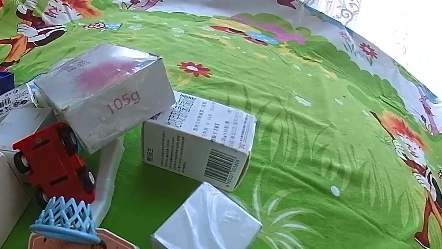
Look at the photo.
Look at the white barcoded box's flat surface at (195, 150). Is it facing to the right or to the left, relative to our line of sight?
left
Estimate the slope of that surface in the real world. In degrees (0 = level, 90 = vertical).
89°
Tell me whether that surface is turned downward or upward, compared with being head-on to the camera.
down
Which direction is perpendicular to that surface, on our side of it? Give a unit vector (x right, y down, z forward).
x=-0.22, y=0.57, z=-0.79
